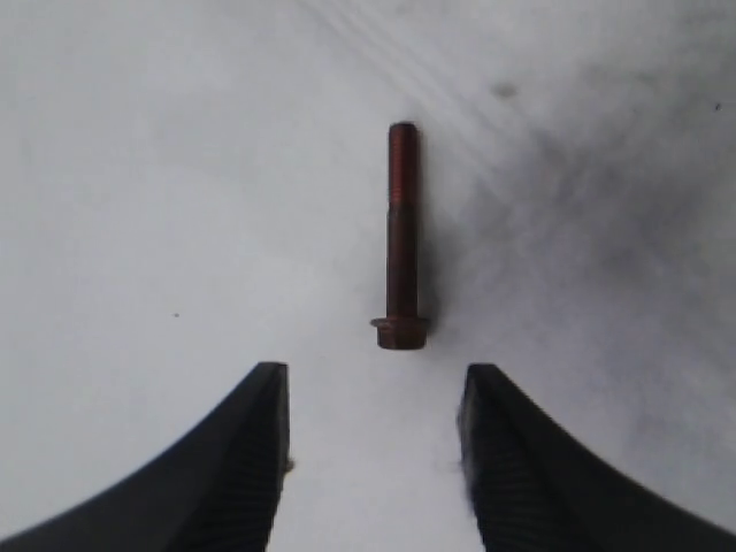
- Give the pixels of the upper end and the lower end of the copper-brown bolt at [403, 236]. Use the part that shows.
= [404, 122] and [402, 349]
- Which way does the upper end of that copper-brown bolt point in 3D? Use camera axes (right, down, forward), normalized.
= [0.01, -1.00, 0.03]
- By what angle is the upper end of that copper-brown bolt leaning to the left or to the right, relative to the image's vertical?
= to the right by 1°
